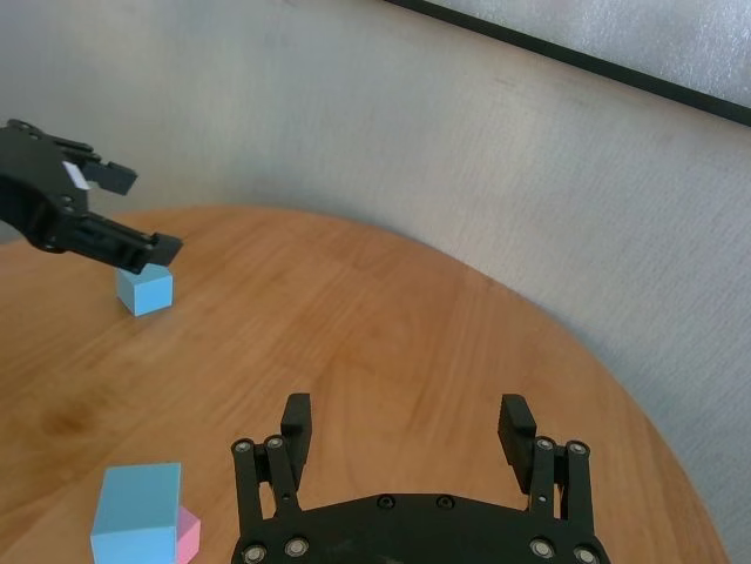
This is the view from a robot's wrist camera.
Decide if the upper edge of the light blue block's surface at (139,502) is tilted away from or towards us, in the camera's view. Away from us
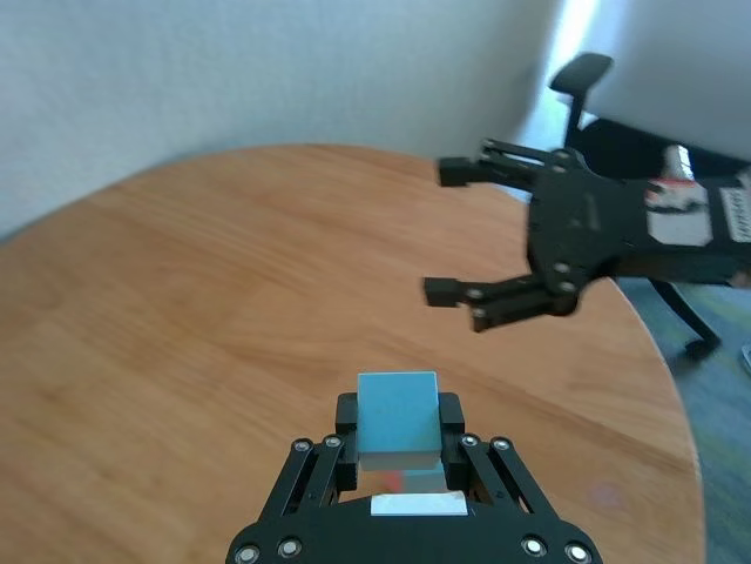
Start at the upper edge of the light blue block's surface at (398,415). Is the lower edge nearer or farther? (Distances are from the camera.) Nearer
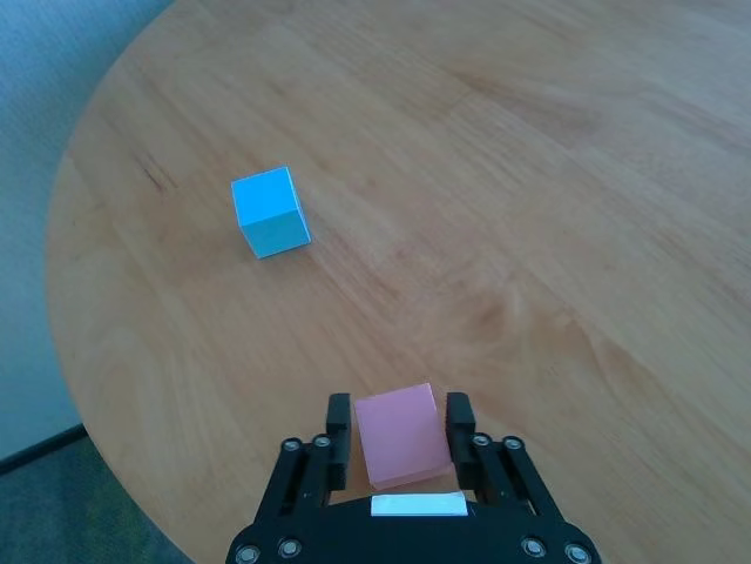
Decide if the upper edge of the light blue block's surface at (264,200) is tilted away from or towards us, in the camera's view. Away from us
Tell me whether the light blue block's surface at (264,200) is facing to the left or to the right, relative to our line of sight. To the left
